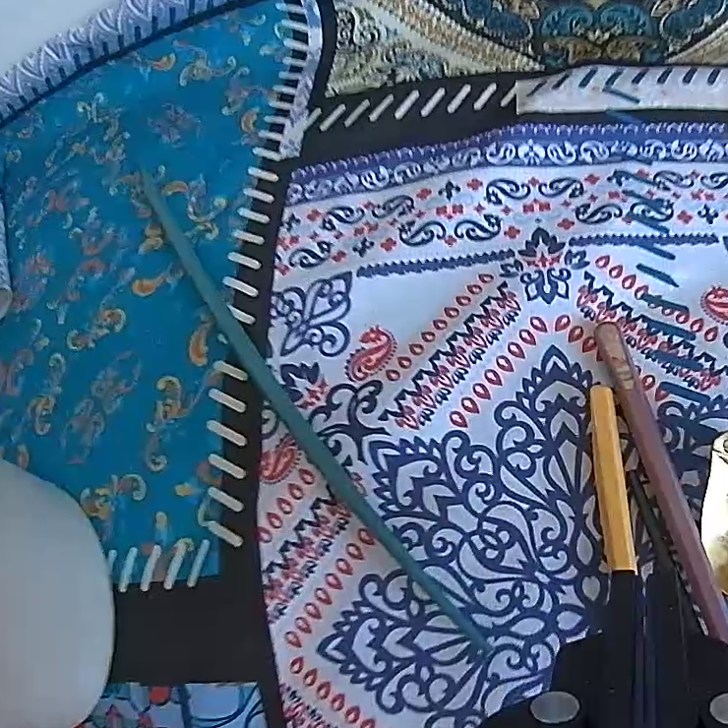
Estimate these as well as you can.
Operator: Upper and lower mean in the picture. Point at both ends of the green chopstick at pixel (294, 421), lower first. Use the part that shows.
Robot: (487, 649) and (142, 169)
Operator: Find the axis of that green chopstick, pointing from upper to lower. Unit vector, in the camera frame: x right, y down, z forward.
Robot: x=0.57, y=0.65, z=-0.50
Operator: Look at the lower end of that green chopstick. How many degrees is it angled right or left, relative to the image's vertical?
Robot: 36° right
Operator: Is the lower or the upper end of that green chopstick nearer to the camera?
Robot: The lower end
